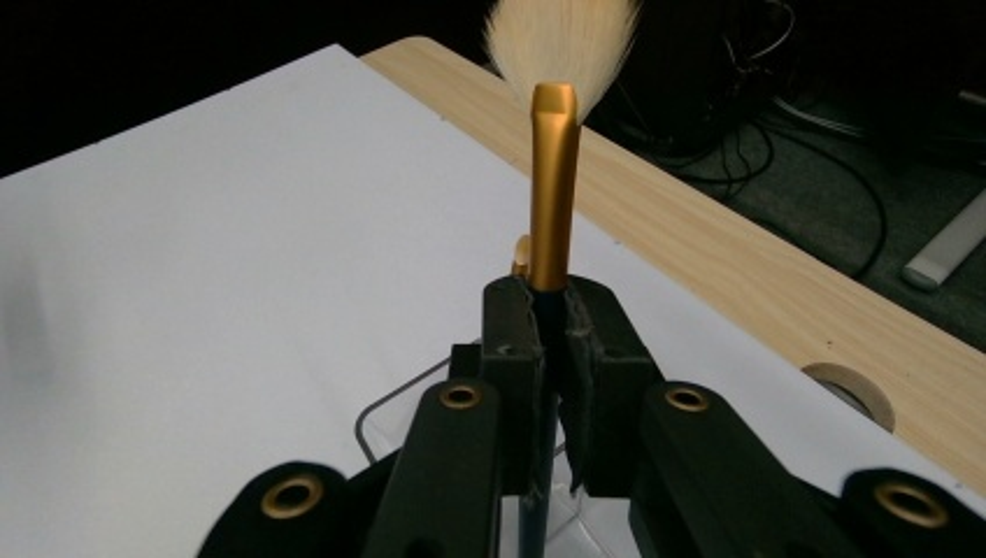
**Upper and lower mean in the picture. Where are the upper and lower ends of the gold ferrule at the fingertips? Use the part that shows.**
x=558, y=84 and x=549, y=292

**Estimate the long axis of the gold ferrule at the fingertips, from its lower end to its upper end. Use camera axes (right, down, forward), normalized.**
x=0.00, y=-0.91, z=-0.41

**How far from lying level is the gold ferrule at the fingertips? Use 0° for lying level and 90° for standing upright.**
63 degrees

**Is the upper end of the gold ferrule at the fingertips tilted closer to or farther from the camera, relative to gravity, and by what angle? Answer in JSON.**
{"direction": "farther", "degrees": 27}

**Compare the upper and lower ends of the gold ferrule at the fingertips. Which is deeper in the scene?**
The lower end

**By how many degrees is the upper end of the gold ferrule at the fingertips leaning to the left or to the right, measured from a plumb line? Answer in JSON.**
{"direction": "right", "degrees": 3}

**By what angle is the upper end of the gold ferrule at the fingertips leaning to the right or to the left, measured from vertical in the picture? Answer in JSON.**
{"direction": "right", "degrees": 3}

